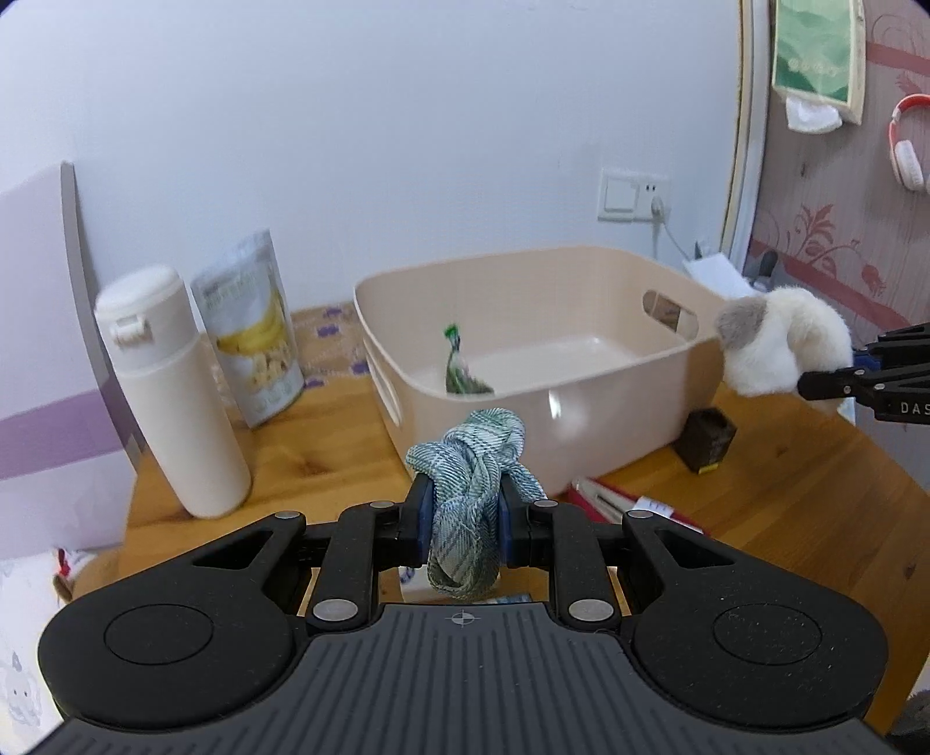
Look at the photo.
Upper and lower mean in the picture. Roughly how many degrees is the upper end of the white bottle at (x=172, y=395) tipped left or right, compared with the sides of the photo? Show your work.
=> Ends: upper (x=136, y=271); lower (x=225, y=514)
Result: Left by 20 deg.
